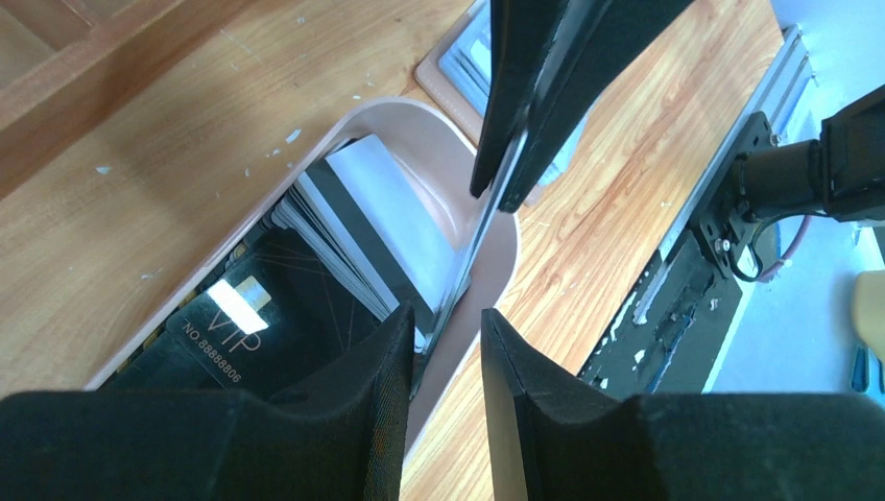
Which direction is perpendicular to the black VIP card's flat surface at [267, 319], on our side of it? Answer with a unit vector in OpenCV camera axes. [0.61, -0.15, -0.78]
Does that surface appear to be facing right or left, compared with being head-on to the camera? Right.
